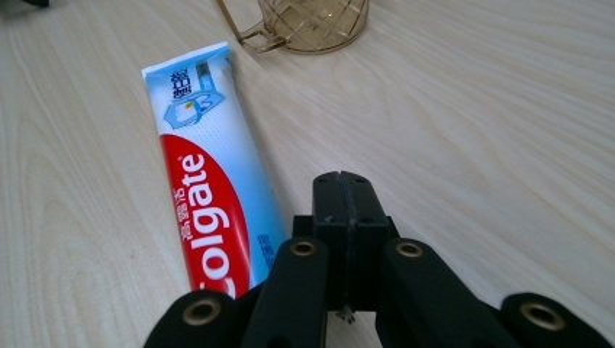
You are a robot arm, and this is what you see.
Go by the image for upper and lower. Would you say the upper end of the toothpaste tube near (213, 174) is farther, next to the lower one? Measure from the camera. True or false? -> true
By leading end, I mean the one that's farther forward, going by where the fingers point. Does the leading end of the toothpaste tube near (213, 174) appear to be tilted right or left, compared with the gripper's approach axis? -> left
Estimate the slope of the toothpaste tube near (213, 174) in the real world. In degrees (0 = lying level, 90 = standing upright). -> 1 degree
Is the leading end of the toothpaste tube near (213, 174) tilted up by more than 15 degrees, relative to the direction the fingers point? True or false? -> true
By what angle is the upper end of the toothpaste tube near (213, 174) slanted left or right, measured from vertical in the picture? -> 17 degrees left
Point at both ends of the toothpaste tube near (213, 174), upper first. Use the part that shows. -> (176, 48) and (249, 292)
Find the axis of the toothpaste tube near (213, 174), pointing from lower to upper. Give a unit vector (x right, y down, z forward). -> [-0.39, -0.75, 0.54]
